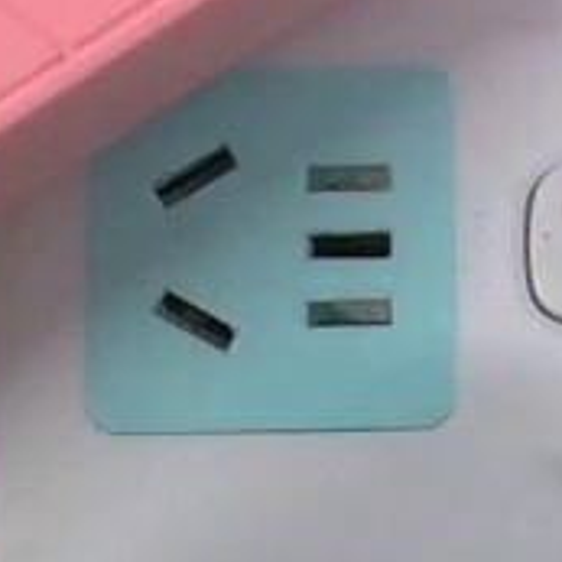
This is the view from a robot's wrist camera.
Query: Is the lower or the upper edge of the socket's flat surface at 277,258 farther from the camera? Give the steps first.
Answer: Normal (right, down, forward): [-0.06, -0.17, -0.98]
Result: the upper edge
